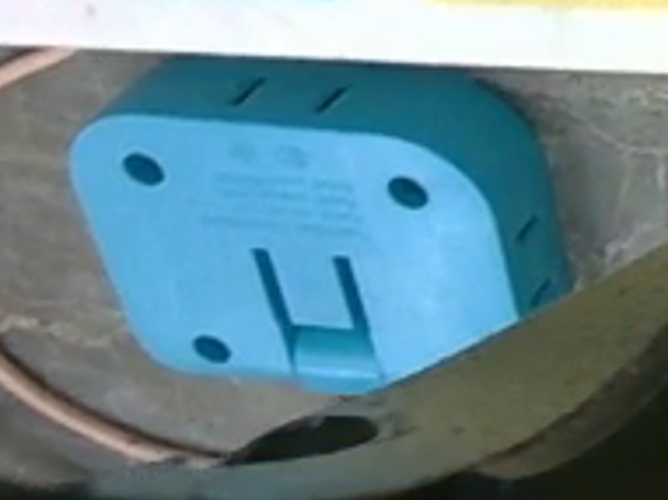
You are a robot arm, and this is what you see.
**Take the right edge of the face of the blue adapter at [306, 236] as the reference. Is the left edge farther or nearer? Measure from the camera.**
Farther

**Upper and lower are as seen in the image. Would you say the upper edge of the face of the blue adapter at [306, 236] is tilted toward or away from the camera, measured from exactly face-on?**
Toward the camera

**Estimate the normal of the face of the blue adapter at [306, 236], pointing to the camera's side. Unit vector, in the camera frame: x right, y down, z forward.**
[-0.46, 0.62, -0.63]

